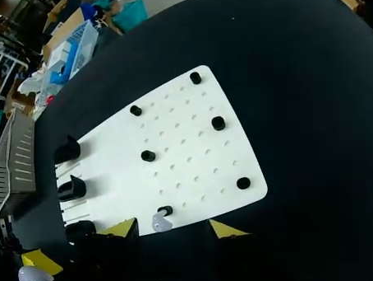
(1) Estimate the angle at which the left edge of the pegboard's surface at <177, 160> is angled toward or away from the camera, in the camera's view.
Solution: Away from the camera by 21 deg.
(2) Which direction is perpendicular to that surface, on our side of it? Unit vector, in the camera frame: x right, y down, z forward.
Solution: [-0.31, -0.23, -0.92]
